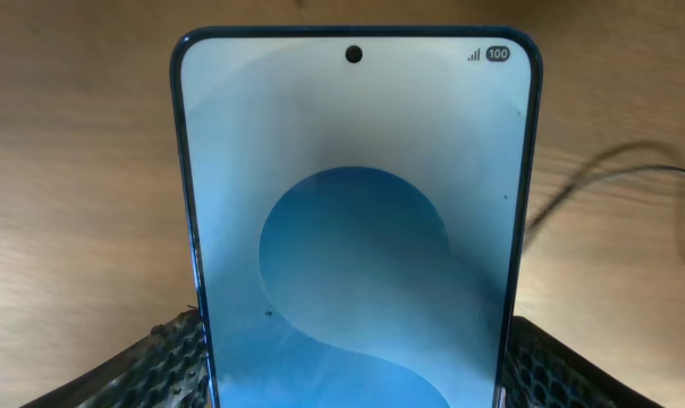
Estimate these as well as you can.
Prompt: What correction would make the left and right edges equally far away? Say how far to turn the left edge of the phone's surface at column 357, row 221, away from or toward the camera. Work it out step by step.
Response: Normal (right, down, forward): [-0.09, 0.27, -0.96]
Result: Turn it toward the camera by 3°

